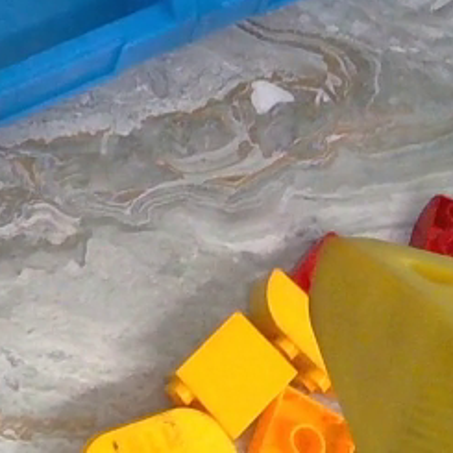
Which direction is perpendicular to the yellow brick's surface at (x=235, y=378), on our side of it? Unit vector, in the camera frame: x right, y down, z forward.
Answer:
[0.22, -0.23, -0.95]
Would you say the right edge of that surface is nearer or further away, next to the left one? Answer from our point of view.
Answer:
Further away
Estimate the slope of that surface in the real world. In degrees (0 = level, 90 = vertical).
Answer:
0 deg
